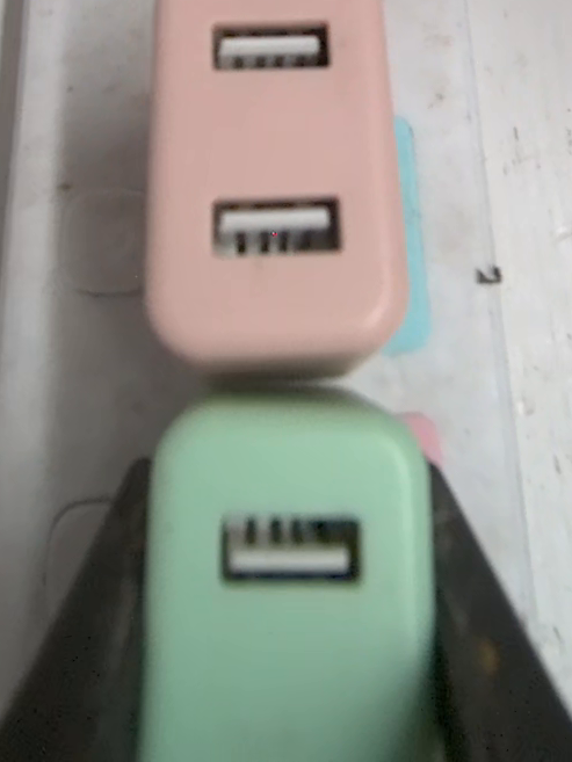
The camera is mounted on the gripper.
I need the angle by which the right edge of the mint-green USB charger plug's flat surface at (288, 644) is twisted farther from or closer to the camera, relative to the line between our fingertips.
0 degrees
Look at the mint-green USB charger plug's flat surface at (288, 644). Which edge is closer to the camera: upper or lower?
upper
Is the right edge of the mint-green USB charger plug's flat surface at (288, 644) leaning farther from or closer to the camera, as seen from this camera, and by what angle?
1 degree farther
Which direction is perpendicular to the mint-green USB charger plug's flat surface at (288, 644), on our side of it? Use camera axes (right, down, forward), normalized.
(0.01, 0.08, -1.00)
